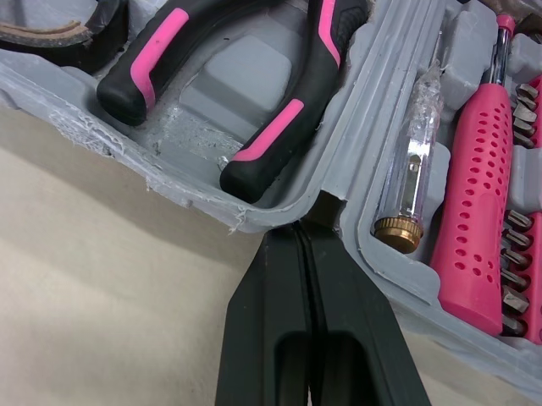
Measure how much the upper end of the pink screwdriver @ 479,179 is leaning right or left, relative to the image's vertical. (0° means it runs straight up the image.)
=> Right by 9 deg
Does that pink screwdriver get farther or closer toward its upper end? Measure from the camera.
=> Farther
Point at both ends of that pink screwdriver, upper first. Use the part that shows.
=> 504,14 and 456,325
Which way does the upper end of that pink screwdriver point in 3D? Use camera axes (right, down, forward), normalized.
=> x=0.41, y=-0.78, z=0.47
